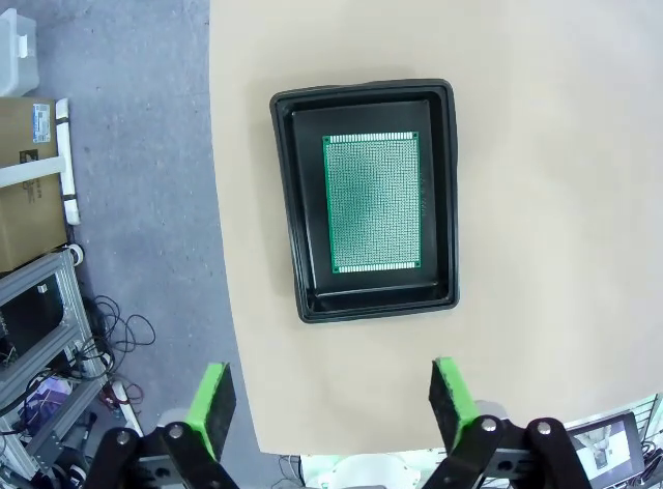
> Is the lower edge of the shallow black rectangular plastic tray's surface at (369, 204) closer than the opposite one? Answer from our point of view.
Nope
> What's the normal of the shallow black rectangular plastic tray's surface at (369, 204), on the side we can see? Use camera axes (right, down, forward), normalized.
[-0.02, 0.29, -0.96]
